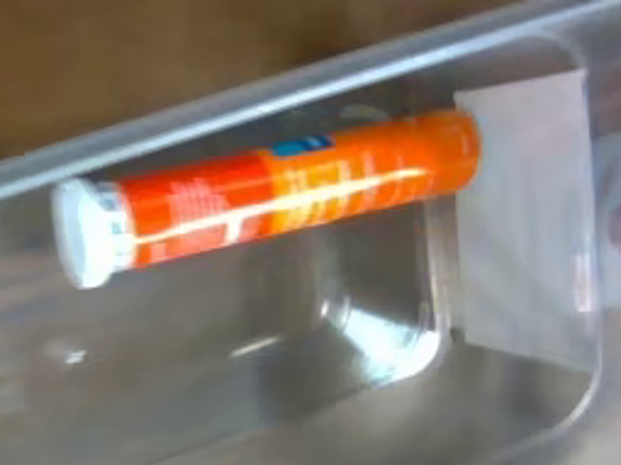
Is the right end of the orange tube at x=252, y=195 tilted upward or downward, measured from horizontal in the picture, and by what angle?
Upward by 12 degrees.
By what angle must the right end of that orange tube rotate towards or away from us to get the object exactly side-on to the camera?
Turn it towards us by 29 degrees.
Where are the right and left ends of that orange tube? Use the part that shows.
x=479, y=146 and x=56, y=239
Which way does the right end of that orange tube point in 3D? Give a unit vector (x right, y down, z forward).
[0.84, -0.17, 0.51]
